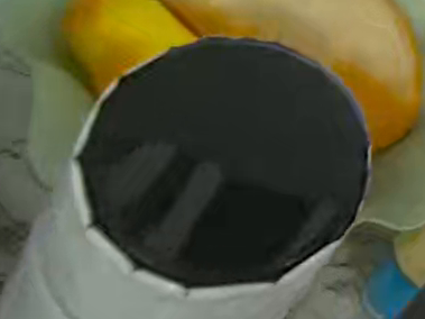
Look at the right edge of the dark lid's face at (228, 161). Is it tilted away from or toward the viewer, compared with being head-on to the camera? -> Away.
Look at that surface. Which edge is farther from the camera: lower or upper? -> Upper.
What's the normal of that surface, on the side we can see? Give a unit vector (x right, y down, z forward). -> x=0.25, y=-0.42, z=-0.87
